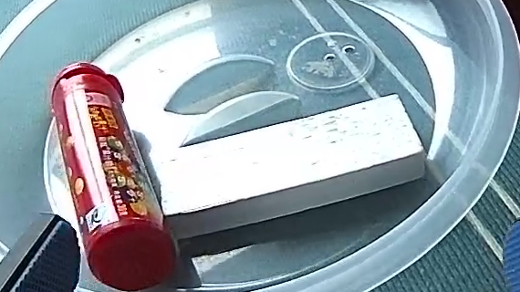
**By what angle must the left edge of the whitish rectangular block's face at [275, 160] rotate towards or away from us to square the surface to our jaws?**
turn it towards us by 9 degrees

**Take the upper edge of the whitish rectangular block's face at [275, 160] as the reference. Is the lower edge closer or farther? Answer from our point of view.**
closer

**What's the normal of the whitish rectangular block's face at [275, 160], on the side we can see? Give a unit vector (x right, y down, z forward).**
[-0.19, -0.65, -0.74]

